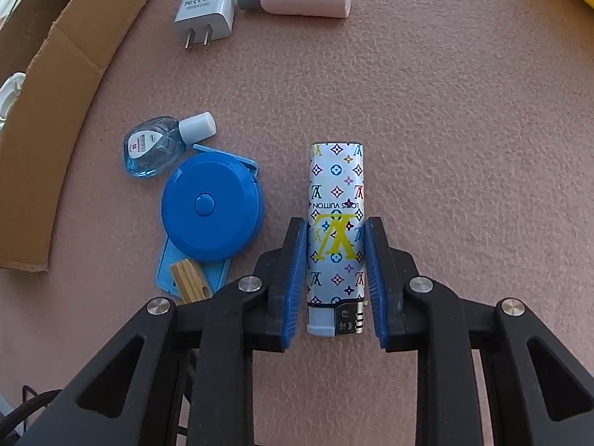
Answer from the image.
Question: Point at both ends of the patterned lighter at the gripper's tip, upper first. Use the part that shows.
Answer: (336, 142) and (336, 336)

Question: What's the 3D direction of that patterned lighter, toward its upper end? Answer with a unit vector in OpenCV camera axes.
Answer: [0.02, -1.00, 0.05]

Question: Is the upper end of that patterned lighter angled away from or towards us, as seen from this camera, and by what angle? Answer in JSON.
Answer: {"direction": "none", "degrees": 0}

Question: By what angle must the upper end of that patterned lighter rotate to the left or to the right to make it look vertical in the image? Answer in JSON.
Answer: {"turn": "none", "degrees": 0}

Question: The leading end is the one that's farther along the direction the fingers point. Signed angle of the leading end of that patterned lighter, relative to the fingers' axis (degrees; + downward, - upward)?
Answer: -58

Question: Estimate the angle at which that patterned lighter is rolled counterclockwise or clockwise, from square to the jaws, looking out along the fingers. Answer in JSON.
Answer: {"direction": "none", "degrees": 0}

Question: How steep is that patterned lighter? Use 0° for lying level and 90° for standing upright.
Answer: 3 deg

